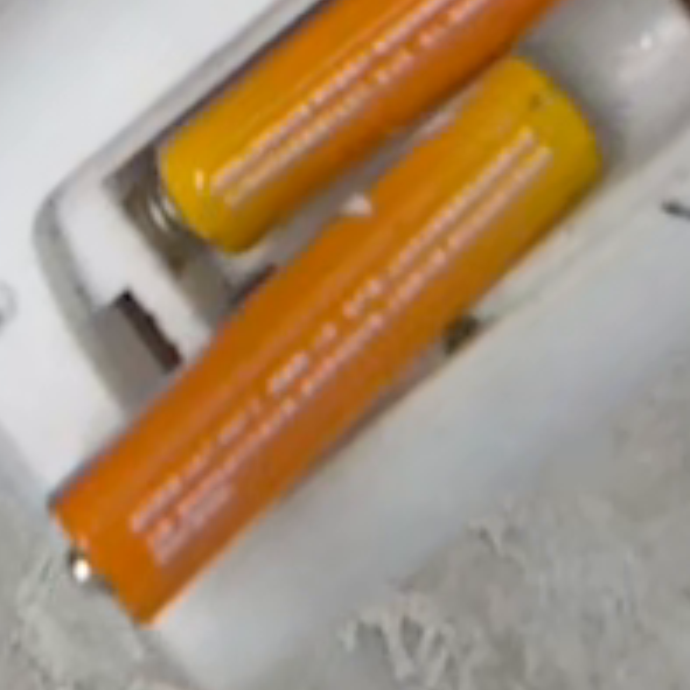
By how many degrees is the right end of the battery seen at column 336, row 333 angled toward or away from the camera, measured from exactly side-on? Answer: 6° toward
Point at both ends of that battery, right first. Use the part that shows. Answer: column 572, row 103 and column 91, row 572
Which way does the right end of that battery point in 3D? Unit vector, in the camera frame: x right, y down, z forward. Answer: (0.74, -0.66, -0.10)
